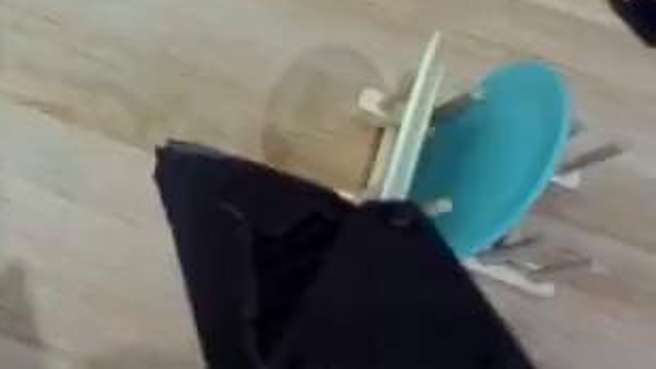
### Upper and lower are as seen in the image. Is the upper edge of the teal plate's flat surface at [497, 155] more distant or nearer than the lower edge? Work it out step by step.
Normal (right, down, forward): x=-0.82, y=-0.43, z=-0.37
Result: More distant.

